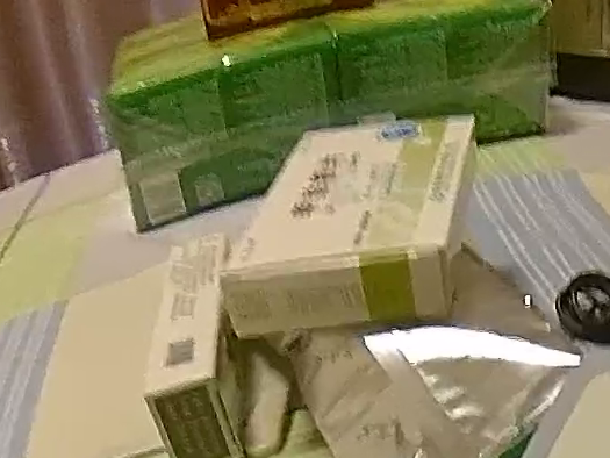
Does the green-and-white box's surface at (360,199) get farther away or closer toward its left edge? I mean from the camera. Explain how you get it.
Normal (right, down, forward): [-0.21, -0.88, -0.43]
Result: Farther away
